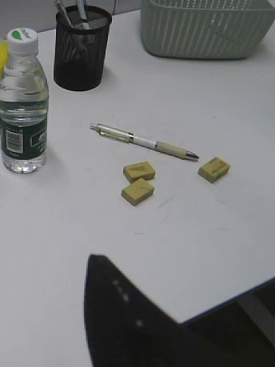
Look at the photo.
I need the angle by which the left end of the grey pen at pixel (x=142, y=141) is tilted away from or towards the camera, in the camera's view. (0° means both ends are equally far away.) 6 degrees away
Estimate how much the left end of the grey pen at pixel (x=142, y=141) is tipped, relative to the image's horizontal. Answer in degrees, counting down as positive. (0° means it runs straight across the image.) -16
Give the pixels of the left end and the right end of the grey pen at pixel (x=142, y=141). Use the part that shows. (x=89, y=126) and (x=198, y=158)
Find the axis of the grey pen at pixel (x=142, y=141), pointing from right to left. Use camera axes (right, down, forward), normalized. [-0.94, -0.33, 0.08]
